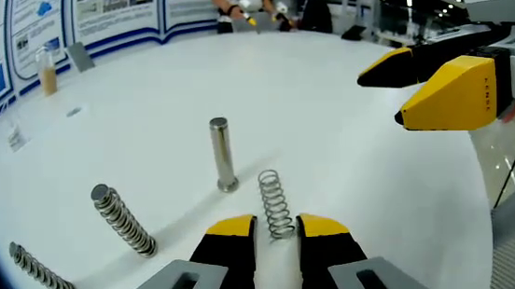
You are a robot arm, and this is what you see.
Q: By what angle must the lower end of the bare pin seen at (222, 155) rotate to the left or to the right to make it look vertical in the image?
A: Turn it left by 10°
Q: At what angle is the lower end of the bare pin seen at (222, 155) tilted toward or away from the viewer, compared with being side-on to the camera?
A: Away by 42°
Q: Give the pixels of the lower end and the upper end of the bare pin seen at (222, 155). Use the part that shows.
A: (230, 192) and (216, 117)
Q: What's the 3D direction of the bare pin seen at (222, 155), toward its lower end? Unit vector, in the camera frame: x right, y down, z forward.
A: x=0.03, y=0.78, z=0.62
